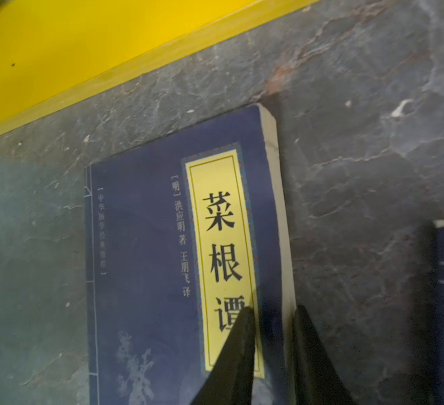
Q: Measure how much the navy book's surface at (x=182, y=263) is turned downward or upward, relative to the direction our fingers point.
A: Up by 31°
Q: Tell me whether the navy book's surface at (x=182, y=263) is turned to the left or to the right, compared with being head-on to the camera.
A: Left
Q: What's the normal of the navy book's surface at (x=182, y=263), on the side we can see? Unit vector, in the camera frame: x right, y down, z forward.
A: [-0.59, -0.04, -0.81]
